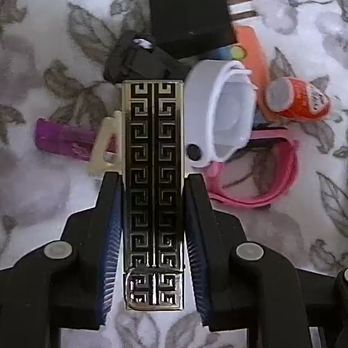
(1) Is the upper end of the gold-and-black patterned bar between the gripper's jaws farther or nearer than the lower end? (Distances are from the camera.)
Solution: Nearer
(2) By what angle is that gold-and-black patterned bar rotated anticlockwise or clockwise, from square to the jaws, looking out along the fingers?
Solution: 0°
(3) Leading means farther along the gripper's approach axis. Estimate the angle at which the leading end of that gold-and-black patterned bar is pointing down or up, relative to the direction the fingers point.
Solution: 65° up
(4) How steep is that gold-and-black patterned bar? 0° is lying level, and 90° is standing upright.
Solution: 12°
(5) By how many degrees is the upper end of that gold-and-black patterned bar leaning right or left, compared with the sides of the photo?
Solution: 0°
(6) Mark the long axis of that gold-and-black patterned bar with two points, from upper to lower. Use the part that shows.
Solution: (152, 81) and (153, 309)
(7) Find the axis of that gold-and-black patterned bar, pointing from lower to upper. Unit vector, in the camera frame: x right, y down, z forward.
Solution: [-0.01, -1.00, -0.07]
